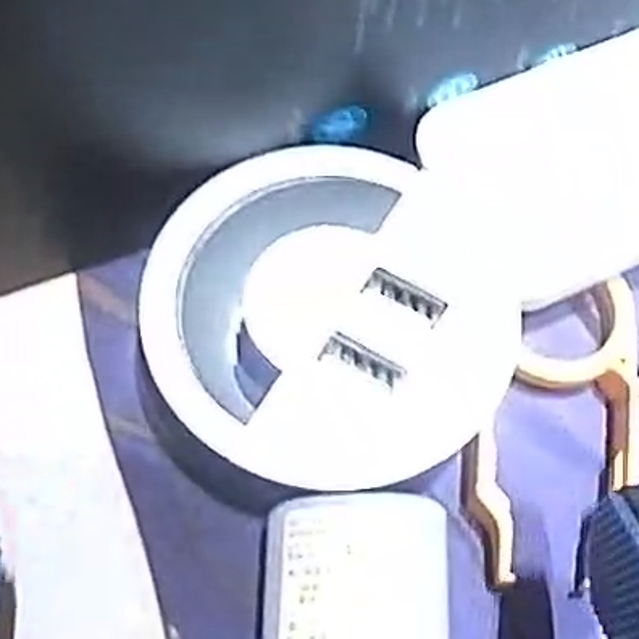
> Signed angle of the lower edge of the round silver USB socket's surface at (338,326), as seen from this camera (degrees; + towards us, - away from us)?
26
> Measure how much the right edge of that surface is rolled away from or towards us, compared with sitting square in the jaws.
0°
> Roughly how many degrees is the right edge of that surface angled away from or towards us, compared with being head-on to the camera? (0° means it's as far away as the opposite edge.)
away by 4°
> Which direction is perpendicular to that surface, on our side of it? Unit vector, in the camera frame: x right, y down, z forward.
x=0.04, y=-0.44, z=-0.90
